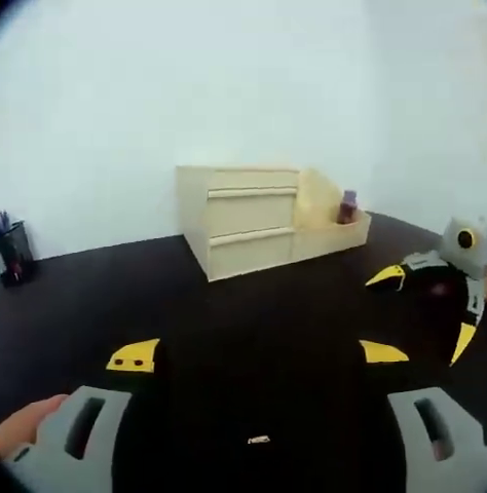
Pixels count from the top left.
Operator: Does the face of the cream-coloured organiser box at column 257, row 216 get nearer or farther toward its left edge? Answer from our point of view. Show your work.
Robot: Normal (right, down, forward): x=0.41, y=0.38, z=-0.83
Result: nearer
